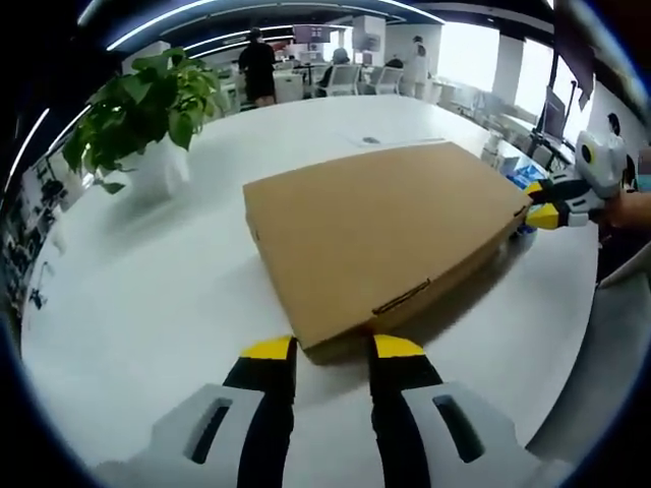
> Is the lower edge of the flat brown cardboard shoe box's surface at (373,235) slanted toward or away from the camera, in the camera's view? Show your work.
Normal (right, down, forward): (-0.03, -0.64, -0.76)
Result: Toward the camera.
